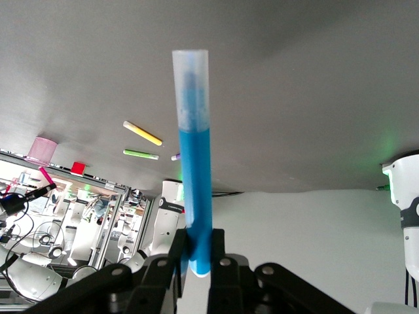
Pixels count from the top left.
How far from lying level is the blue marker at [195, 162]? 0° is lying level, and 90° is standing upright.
45 degrees.
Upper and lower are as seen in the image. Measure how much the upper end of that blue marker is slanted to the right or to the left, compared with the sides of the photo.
Left by 4 degrees.
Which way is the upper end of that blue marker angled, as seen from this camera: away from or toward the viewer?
Toward.
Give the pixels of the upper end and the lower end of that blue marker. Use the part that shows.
[188, 50] and [203, 276]
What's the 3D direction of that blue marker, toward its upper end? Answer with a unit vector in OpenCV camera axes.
[-0.03, -0.91, -0.42]
